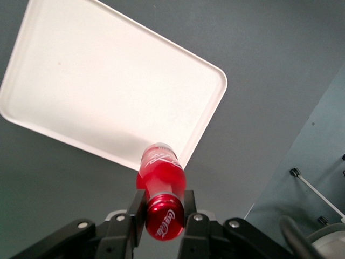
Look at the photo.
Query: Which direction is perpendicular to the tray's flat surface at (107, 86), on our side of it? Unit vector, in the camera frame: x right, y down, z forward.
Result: x=0.15, y=0.24, z=-0.96
